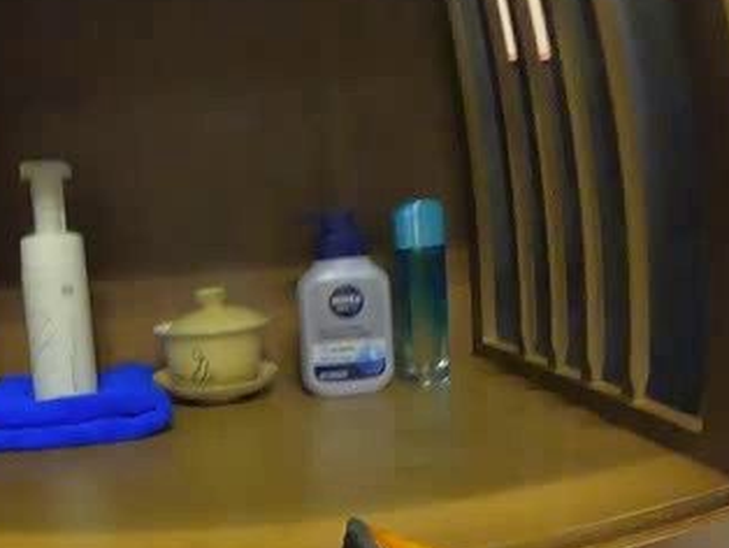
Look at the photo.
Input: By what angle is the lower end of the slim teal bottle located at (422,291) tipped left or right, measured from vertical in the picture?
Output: 2° right
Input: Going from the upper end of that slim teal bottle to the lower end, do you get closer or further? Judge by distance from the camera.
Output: further
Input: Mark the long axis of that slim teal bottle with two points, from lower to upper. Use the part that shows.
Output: (423,386) and (416,196)
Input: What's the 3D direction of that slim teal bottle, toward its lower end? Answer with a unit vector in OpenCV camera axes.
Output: (0.05, 0.99, 0.16)
